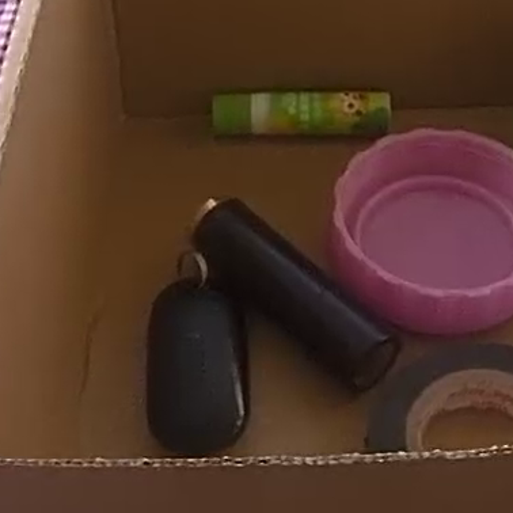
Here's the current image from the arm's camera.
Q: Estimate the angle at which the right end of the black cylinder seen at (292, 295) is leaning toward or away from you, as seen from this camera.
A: Toward by 20 degrees
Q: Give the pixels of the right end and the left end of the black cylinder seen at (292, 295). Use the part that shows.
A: (385, 374) and (199, 214)
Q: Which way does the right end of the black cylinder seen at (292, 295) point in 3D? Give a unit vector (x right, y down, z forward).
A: x=0.70, y=0.60, z=-0.39
